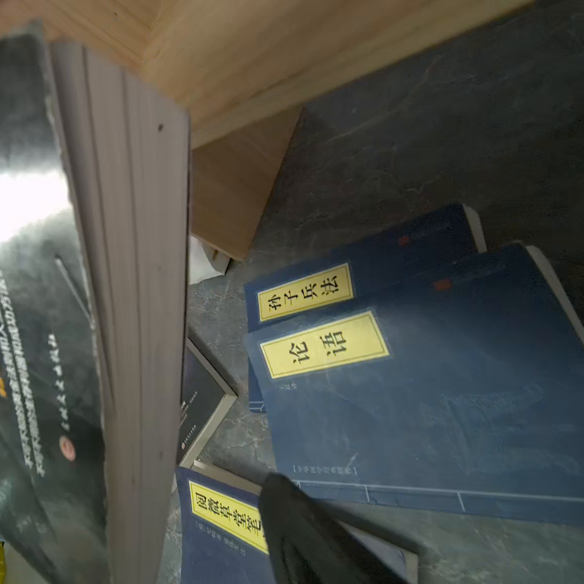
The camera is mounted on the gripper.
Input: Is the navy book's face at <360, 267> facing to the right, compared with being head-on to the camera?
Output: no
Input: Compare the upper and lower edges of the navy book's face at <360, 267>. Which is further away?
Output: upper
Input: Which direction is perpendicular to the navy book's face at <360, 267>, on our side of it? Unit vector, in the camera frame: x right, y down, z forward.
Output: [-0.59, -0.22, -0.78]
